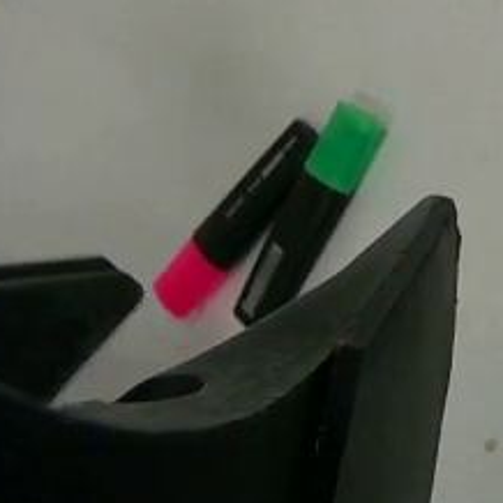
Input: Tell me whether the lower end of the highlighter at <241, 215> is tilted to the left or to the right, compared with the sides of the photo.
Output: To the left.
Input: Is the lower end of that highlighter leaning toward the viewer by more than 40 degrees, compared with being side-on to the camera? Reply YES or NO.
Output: NO
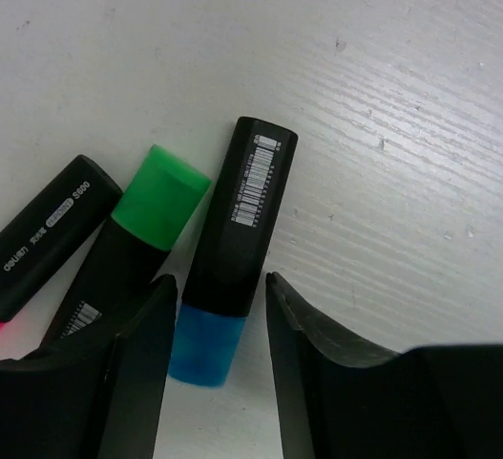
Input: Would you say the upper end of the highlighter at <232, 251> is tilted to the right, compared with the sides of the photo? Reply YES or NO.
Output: YES
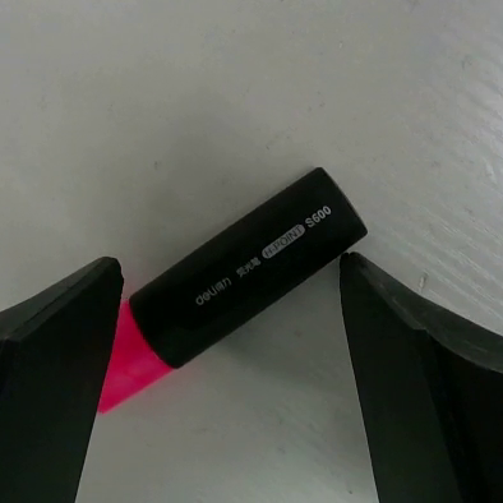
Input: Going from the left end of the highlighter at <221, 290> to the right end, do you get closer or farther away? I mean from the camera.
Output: Closer.
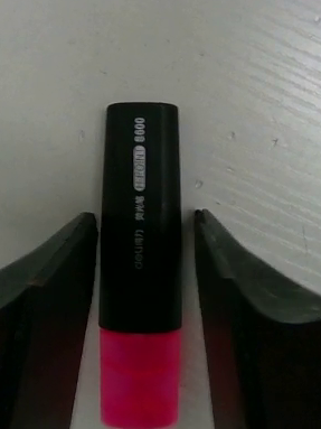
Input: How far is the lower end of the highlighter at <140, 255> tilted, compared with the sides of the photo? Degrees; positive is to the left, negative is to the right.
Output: 0
